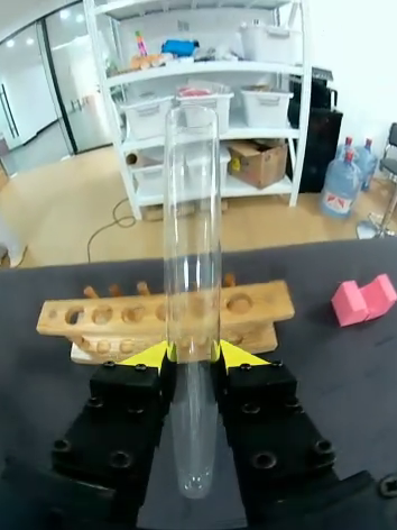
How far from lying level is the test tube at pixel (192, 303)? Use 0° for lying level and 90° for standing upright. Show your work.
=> Ends: lower (198, 498); upper (191, 104)
Axis, upper to lower (right, down, forward): x=0.01, y=1.00, z=-0.05
Up: x=-0.07, y=-0.64, z=-0.76
Result: 37°
